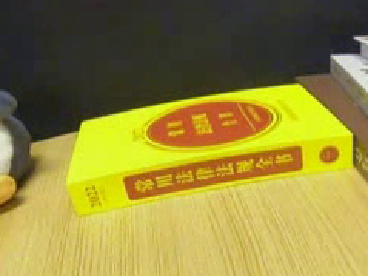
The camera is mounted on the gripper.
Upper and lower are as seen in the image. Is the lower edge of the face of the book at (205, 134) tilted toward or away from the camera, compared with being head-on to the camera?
toward

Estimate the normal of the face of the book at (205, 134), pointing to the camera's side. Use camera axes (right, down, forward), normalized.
(-0.17, -0.90, -0.41)

